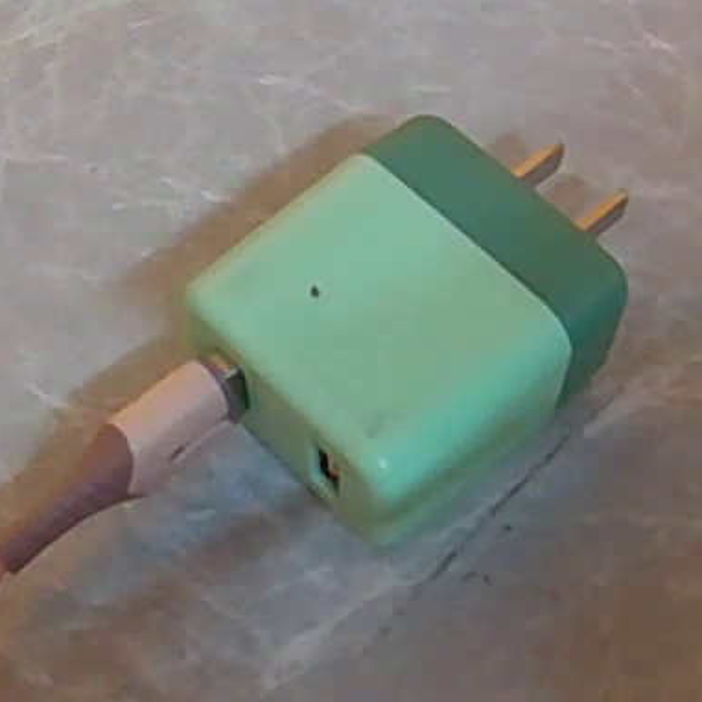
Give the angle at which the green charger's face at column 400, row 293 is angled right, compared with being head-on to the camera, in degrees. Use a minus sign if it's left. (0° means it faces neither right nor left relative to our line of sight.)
3
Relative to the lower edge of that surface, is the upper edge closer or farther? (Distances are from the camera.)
farther
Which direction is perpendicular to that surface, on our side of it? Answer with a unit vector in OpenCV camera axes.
(0.01, -0.48, -0.88)
